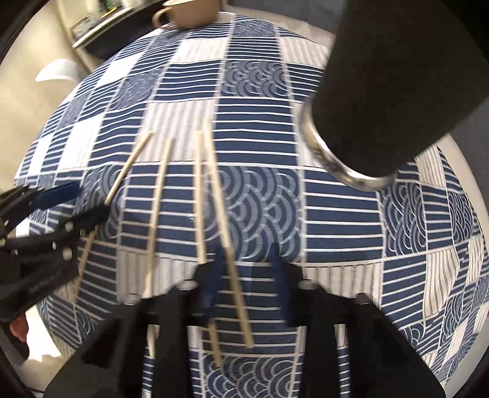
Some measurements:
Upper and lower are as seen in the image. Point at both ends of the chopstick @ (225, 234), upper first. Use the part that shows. (206, 117) and (251, 348)
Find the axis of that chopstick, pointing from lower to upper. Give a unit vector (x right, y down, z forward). (-0.20, -0.94, 0.26)
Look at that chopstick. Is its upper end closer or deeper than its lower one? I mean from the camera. Deeper
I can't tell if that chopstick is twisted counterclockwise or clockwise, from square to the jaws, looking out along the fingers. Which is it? Counterclockwise
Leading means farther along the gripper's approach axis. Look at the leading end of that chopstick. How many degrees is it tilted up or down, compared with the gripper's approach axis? Up by 61°
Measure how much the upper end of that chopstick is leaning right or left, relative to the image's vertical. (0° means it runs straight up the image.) Left by 11°
